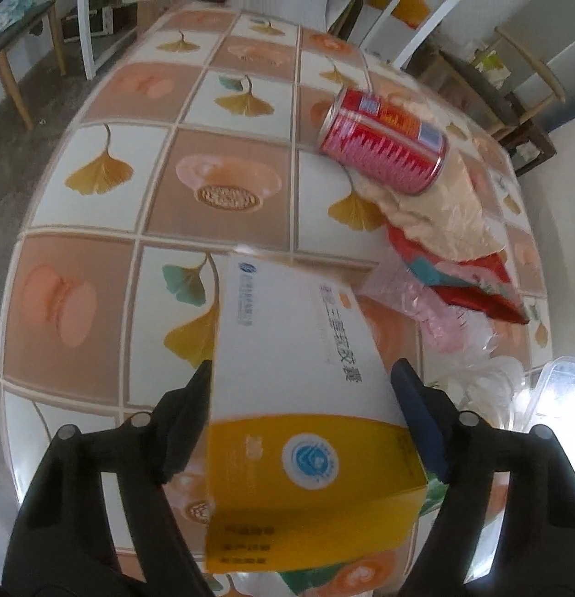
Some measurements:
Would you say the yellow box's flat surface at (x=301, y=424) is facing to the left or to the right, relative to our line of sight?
to the right
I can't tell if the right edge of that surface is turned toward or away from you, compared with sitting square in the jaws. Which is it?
away from me
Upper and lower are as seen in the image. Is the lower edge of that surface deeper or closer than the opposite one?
closer
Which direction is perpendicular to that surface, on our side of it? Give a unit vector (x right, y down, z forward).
[0.25, -0.78, -0.57]
